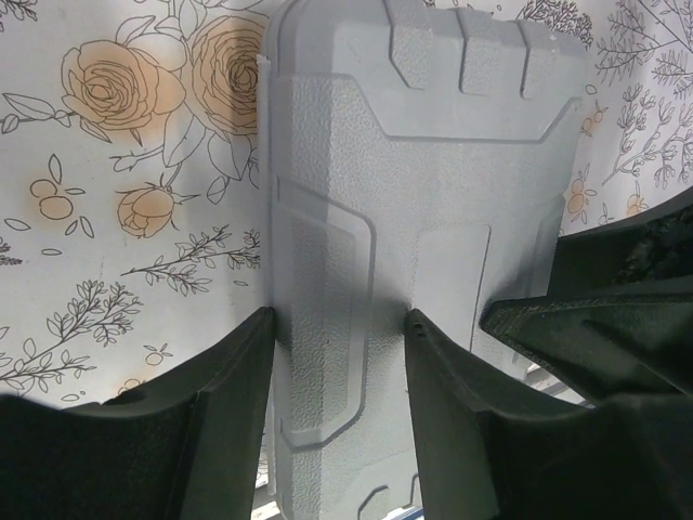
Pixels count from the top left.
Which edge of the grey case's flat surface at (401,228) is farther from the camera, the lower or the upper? Lower.
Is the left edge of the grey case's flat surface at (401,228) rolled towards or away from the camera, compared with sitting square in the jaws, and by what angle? Towards by 26 deg.
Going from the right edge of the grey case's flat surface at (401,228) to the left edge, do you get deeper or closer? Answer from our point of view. Closer.
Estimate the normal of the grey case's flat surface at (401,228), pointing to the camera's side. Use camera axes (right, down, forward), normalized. [0.44, 0.30, -0.85]
